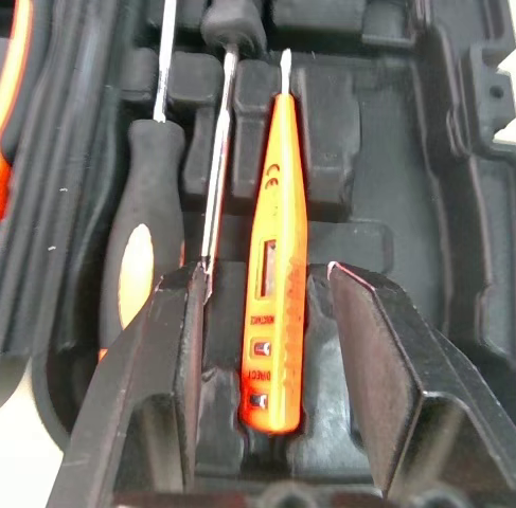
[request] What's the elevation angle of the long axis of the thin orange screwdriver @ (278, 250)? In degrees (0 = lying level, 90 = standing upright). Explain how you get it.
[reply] Ends: upper (288, 65); lower (267, 434)
Axis, lower to upper (right, down, forward): [0.07, -0.95, 0.31]
Up: [0.07, -0.34, -0.94]
Result: 2°
